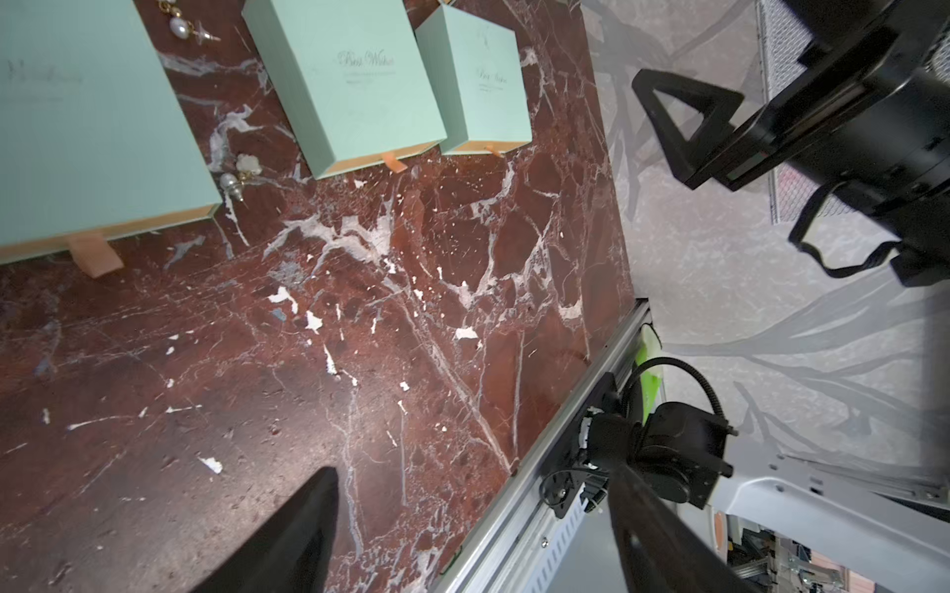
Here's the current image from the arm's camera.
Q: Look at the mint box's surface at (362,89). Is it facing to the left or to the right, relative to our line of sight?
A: Right
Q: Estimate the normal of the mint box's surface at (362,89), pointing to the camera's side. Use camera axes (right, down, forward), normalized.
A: [0.71, -0.04, -0.71]
